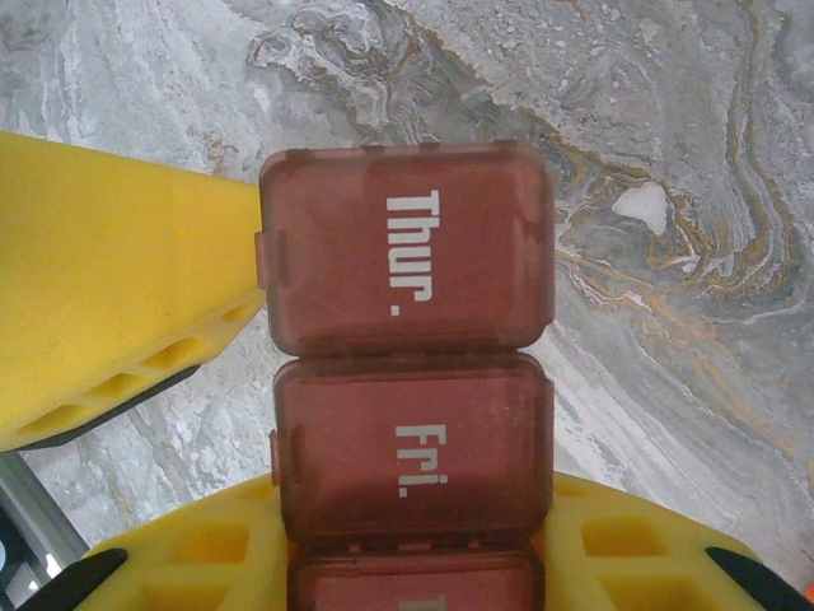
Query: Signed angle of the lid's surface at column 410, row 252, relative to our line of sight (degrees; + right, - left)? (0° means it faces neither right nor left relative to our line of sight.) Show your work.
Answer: Normal (right, down, forward): [-0.01, 0.13, -0.99]
Result: 0
